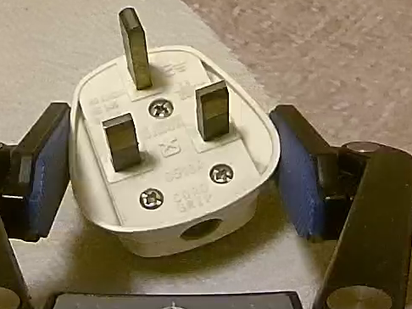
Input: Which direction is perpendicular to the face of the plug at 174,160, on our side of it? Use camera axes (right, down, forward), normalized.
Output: [-0.03, -0.52, -0.85]
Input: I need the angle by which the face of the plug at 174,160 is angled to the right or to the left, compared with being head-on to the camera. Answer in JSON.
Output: {"direction": "left", "degrees": 4}
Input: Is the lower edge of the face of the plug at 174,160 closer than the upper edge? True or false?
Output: true
